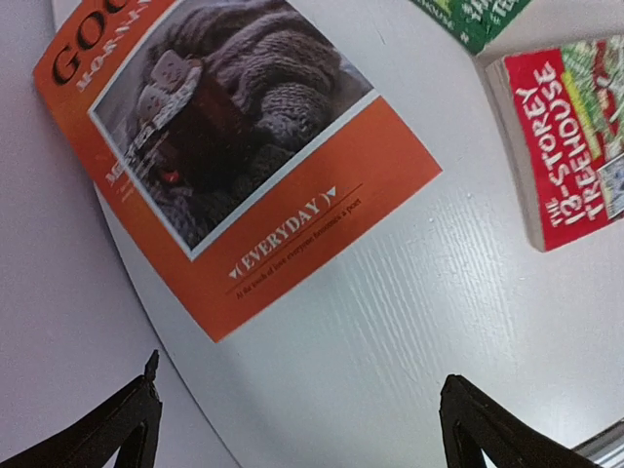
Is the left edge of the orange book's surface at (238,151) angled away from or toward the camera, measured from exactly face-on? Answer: away from the camera
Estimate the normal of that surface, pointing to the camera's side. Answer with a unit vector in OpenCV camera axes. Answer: [-0.17, 0.21, -0.96]
